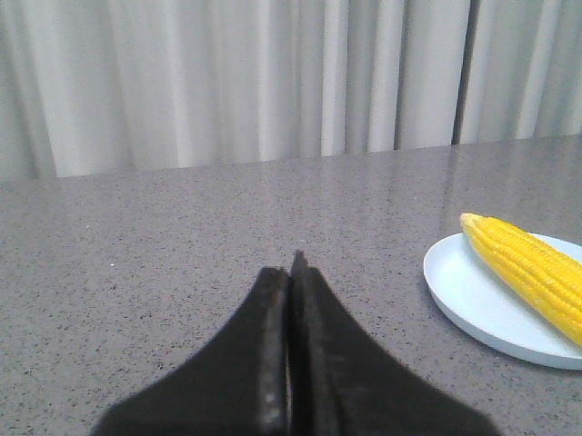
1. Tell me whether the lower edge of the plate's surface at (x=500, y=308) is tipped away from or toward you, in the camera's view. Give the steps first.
Normal (right, down, forward): x=0.01, y=-0.88, z=-0.47
Result: Toward.
